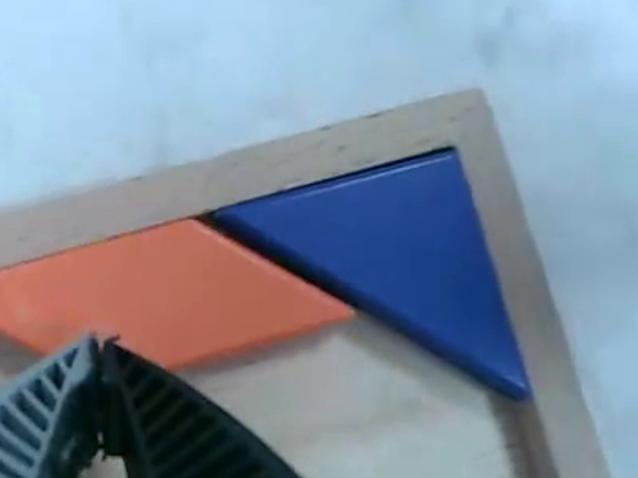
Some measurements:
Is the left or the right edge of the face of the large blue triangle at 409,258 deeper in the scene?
right
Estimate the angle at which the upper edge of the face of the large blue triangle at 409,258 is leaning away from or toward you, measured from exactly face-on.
2 degrees away
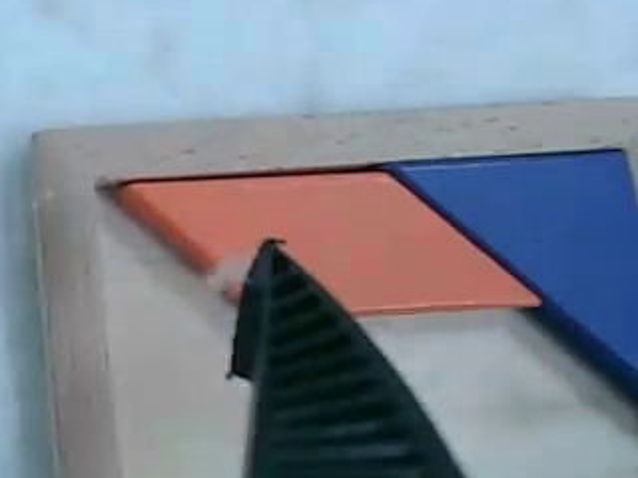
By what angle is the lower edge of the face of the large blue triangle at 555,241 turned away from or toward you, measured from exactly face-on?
9 degrees toward
